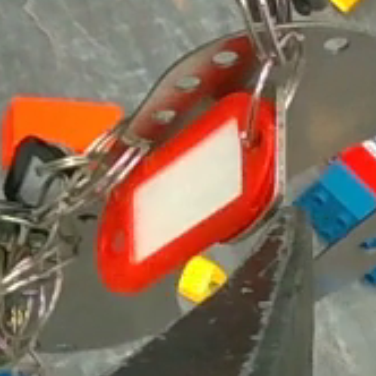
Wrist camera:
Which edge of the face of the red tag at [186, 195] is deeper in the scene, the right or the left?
left

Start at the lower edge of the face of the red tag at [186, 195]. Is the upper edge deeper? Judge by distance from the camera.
yep

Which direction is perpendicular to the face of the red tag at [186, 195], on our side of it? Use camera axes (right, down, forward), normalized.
x=-0.80, y=-0.14, z=-0.59

